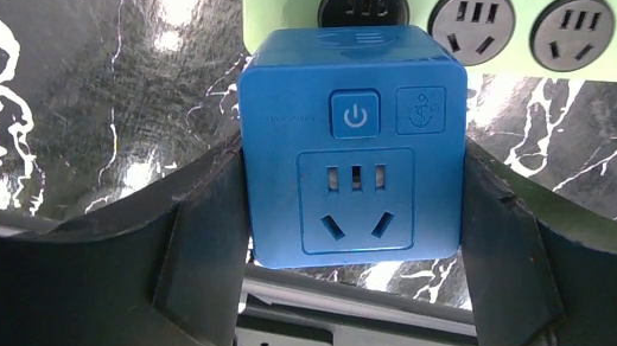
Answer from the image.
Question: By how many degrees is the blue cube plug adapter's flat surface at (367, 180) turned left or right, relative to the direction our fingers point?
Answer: 4° right

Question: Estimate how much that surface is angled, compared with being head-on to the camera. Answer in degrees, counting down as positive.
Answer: 24

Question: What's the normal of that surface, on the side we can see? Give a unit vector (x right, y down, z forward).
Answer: x=-0.06, y=0.39, z=-0.92

